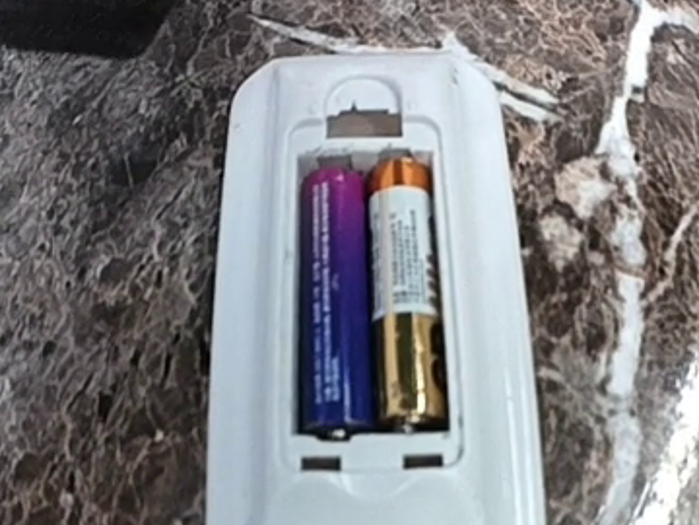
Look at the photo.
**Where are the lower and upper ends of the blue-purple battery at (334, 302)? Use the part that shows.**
(335, 438) and (334, 166)

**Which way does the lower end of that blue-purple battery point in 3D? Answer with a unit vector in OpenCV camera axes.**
[0.01, 0.90, -0.44]

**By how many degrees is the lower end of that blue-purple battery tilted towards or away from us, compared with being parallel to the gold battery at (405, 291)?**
0°

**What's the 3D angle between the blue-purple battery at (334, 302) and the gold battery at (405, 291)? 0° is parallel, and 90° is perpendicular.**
1°

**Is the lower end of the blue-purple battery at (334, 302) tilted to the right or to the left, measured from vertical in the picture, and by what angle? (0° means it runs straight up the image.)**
0°

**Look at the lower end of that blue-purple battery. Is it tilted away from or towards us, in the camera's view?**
towards us

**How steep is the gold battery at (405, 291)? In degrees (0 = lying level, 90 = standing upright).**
0°

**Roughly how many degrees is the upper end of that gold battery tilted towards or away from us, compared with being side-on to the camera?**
away from us by 25°

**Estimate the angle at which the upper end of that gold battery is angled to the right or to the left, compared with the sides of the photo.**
to the left by 4°

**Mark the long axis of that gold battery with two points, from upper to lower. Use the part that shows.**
(396, 152) and (413, 430)

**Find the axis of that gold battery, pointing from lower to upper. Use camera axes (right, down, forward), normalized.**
[-0.03, -0.90, 0.44]

